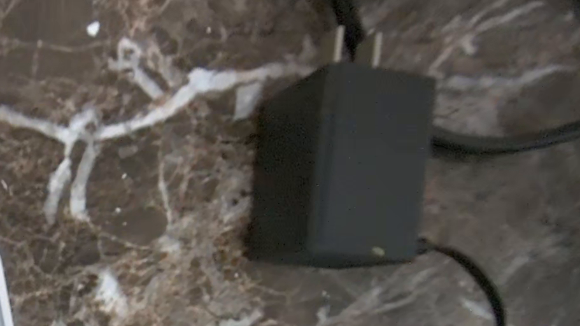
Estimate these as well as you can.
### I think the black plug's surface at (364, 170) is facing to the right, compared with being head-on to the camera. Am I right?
Yep.

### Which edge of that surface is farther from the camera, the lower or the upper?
Upper.

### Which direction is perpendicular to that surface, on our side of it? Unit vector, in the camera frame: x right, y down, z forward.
x=0.66, y=-0.24, z=-0.71

